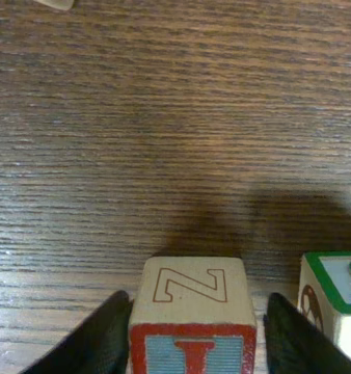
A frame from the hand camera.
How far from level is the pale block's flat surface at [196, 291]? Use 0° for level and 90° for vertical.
90 degrees

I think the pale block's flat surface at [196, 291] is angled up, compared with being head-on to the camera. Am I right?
yes

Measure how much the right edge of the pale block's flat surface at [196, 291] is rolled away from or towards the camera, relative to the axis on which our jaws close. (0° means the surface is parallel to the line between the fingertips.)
0 degrees

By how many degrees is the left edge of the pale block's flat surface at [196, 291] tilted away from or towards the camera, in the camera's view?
0 degrees

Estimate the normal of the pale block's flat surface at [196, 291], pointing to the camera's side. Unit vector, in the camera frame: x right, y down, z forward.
(-0.02, -0.95, -0.31)

